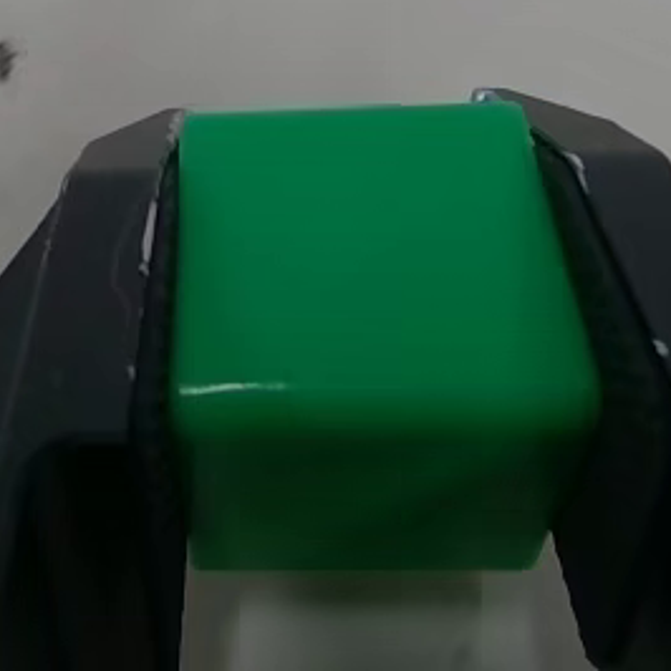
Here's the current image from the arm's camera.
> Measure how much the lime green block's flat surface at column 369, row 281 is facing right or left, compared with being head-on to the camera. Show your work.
Normal (right, down, forward): (0.02, -0.53, -0.85)
Result: 3 deg right
